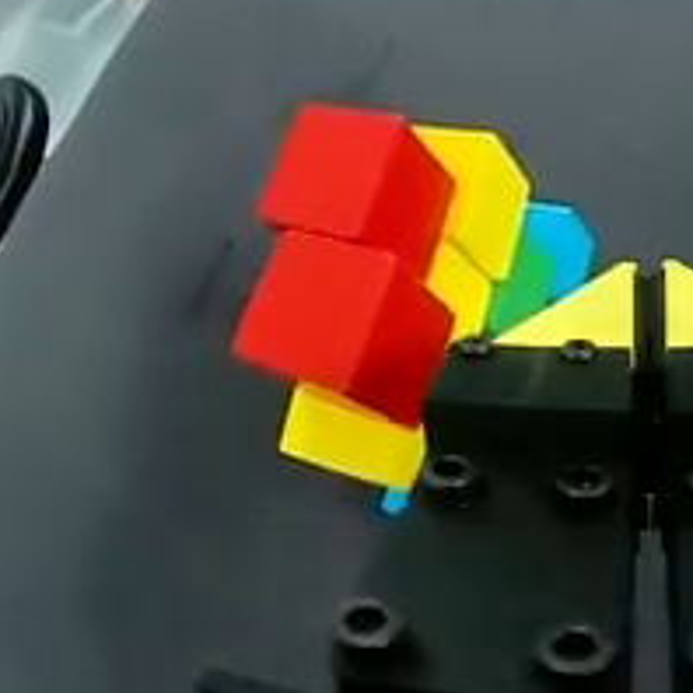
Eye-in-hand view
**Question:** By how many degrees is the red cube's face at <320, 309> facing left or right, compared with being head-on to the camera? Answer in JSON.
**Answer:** {"direction": "left", "degrees": 32}

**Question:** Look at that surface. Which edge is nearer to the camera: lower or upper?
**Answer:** lower

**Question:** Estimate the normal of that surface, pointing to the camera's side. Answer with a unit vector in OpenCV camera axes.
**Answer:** x=-0.48, y=-0.29, z=-0.83

